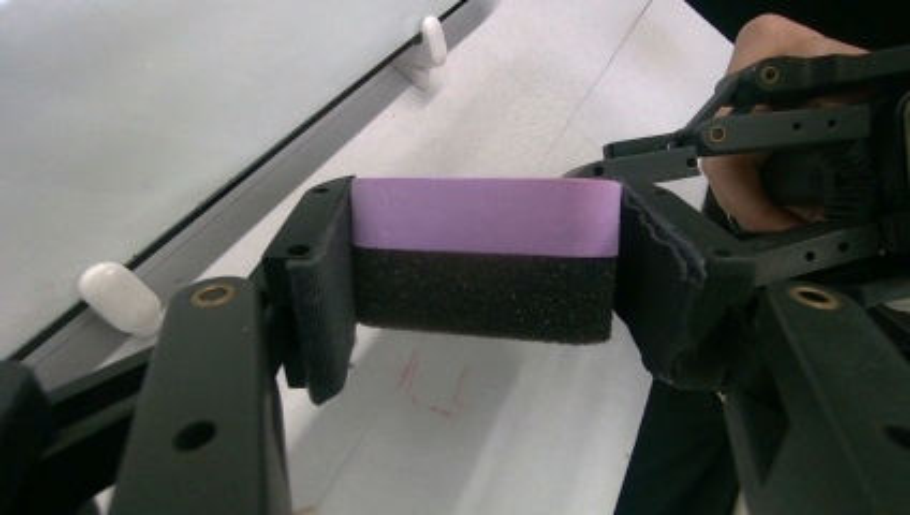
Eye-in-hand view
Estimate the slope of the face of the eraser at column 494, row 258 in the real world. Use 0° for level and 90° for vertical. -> 51 degrees.
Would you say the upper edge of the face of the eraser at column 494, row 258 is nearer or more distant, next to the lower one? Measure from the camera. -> Nearer.
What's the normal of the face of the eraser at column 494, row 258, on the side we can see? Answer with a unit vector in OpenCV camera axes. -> (-0.16, 0.23, -0.96)
